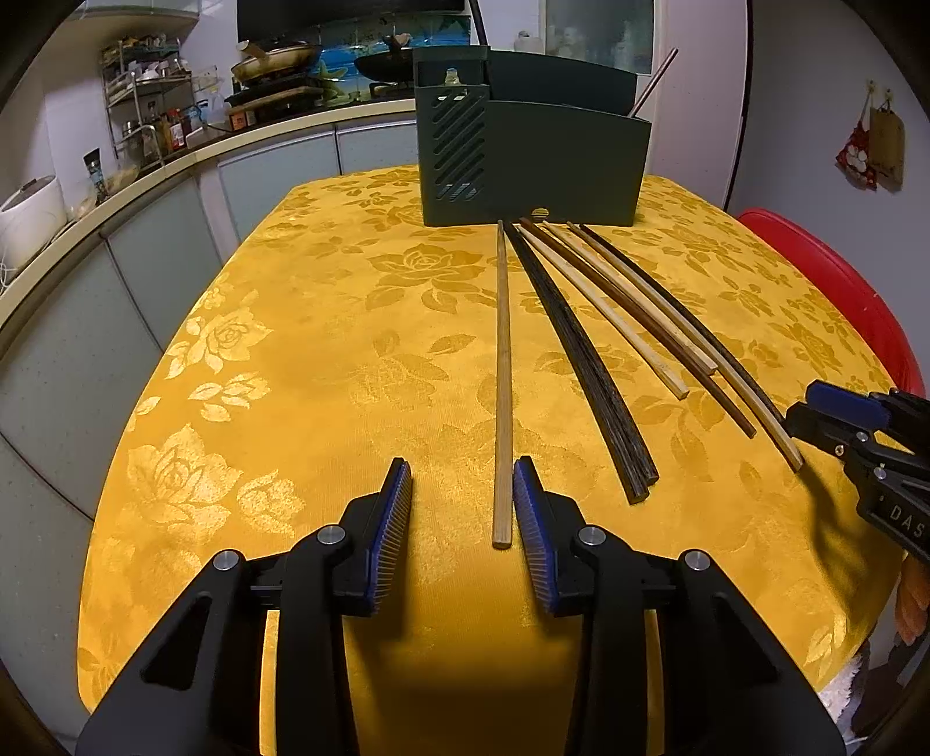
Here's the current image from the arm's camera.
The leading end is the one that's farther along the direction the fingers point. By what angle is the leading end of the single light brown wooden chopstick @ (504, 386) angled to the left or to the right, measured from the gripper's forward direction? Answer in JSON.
{"direction": "right", "degrees": 6}
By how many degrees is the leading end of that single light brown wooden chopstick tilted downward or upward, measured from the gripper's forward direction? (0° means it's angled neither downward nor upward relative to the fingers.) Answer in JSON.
{"direction": "up", "degrees": 31}
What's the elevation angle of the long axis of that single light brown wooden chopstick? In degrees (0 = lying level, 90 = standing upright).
1°
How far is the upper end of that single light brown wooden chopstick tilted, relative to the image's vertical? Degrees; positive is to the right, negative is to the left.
0
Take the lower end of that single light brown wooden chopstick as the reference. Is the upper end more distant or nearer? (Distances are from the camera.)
more distant
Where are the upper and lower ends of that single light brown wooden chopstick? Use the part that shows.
(500, 222) and (501, 549)
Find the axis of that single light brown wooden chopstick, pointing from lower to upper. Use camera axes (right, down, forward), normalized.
(0.07, -0.71, 0.70)
